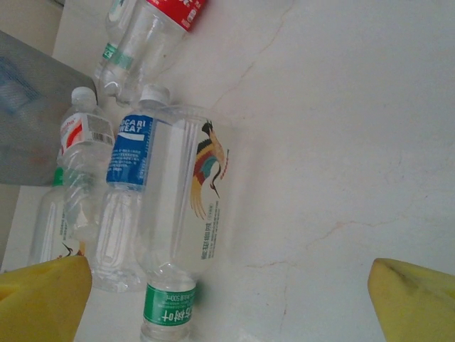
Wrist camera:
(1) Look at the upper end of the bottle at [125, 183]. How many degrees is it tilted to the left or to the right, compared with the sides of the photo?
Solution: Right by 11°.
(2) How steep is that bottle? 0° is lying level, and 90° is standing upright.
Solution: 2°.
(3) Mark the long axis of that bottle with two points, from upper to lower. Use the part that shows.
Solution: [145, 82] and [105, 291]
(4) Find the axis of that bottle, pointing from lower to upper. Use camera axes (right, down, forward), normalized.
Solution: (0.12, -0.97, 0.19)
